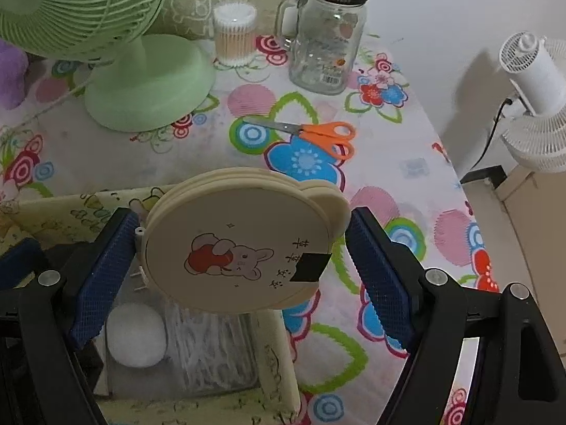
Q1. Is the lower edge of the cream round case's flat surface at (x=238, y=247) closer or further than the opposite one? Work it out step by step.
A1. Normal (right, down, forward): x=0.22, y=0.58, z=-0.78
Result: further

